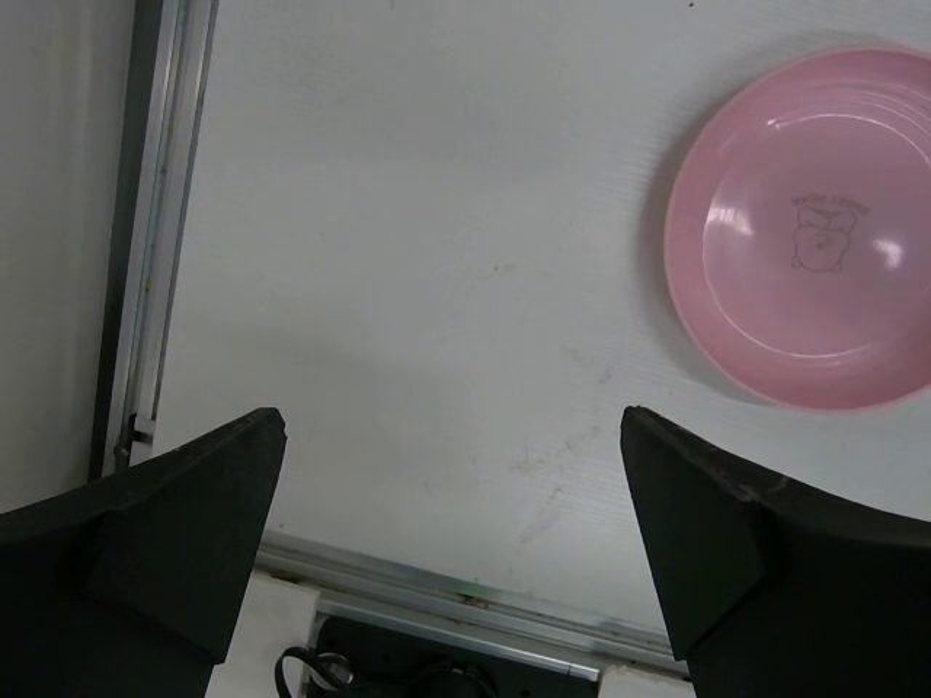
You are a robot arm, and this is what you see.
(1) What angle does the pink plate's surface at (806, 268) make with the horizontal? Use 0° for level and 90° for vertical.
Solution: 2°
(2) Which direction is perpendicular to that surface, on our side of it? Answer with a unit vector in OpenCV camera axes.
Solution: x=-0.05, y=0.15, z=-0.99
